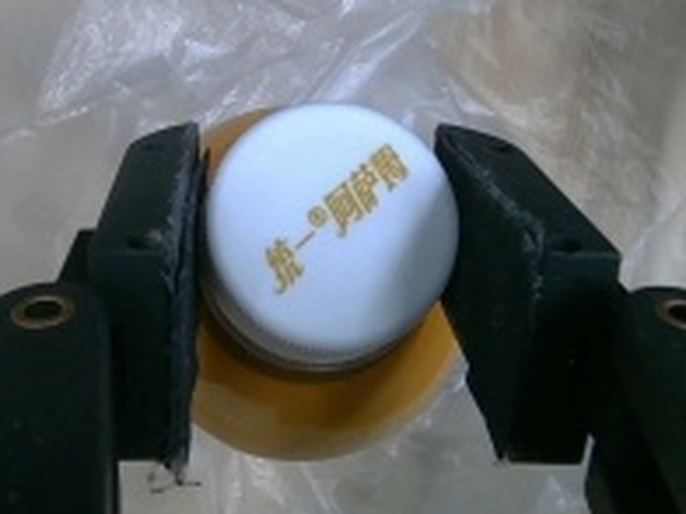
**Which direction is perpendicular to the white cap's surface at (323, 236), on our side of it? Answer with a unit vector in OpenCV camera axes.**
x=0.20, y=-0.15, z=-0.97

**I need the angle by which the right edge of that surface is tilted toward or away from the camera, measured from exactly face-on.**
Away by 11 degrees

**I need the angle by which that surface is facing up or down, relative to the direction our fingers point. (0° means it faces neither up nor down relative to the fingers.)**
Up by 35 degrees

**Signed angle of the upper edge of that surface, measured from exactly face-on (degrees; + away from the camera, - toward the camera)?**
11

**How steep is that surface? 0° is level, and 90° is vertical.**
4 degrees

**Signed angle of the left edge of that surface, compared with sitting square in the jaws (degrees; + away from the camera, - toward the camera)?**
-5

